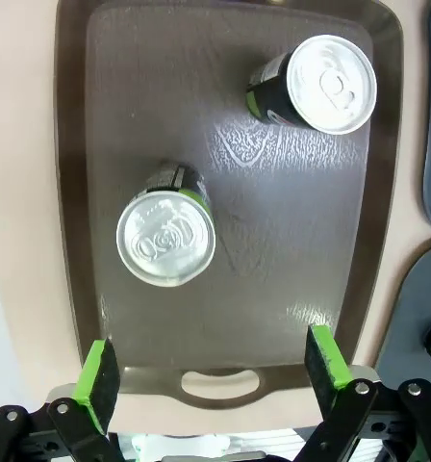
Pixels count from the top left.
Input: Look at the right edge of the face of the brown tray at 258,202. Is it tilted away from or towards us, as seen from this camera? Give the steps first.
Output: Normal (right, down, forward): (0.09, 0.33, -0.94)
Result: away from us
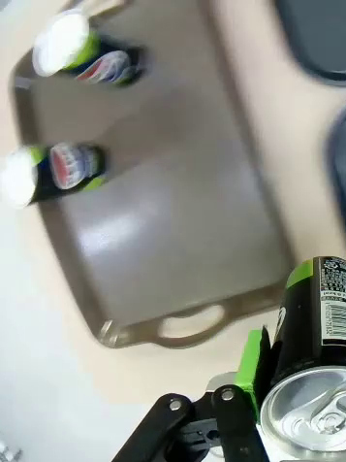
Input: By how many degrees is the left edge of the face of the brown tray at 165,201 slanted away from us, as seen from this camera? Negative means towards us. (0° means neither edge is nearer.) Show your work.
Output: Normal (right, down, forward): (-0.43, 0.25, -0.87)
Result: 27
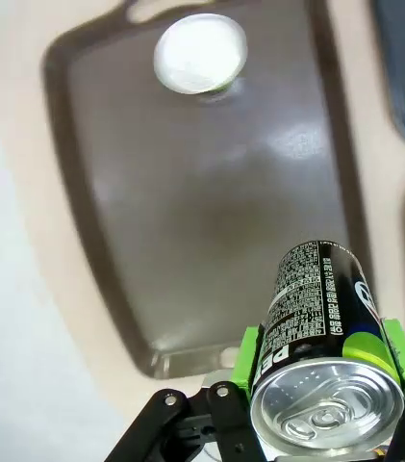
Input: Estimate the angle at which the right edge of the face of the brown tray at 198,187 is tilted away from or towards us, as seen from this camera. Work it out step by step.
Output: Normal (right, down, forward): (-0.15, 0.29, -0.94)
Result: 10° towards us
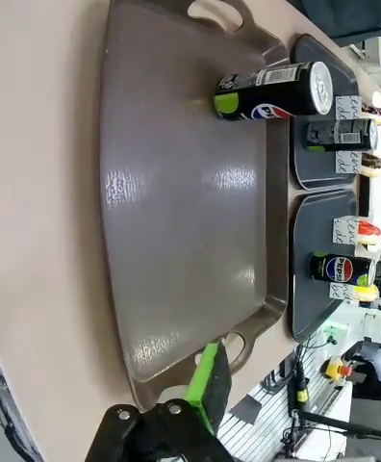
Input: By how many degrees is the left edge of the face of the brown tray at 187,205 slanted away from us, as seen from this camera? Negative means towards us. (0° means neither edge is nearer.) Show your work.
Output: Normal (right, down, forward): (0.72, 0.08, -0.69)
Result: -45
